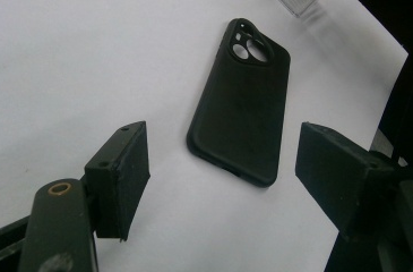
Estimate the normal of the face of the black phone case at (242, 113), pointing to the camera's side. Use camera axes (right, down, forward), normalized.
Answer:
x=0.44, y=-0.38, z=-0.81
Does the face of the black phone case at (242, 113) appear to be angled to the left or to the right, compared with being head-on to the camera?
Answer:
To the right
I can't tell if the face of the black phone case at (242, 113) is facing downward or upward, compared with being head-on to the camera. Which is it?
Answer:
Upward
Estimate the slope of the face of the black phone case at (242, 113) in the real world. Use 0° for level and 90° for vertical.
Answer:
1°
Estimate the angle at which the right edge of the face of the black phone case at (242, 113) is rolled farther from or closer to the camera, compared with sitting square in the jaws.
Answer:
Farther from the camera by 24°
